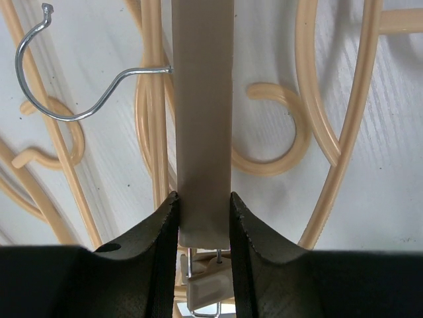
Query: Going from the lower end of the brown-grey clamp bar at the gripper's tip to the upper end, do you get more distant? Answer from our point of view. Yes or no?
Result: No
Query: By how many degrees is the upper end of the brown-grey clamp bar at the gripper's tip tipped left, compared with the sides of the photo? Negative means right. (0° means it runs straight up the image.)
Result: 0
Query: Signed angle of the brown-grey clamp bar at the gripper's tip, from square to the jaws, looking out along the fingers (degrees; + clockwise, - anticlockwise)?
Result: 0
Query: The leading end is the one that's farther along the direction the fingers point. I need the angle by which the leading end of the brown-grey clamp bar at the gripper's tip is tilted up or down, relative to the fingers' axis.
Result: Up by 55 degrees
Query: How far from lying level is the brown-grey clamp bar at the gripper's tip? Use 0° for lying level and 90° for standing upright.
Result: 8 degrees
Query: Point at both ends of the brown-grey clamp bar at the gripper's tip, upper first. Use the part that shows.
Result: (x=204, y=0) and (x=204, y=249)
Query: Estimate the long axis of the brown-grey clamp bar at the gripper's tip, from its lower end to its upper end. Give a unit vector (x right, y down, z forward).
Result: (0.01, -0.97, -0.26)
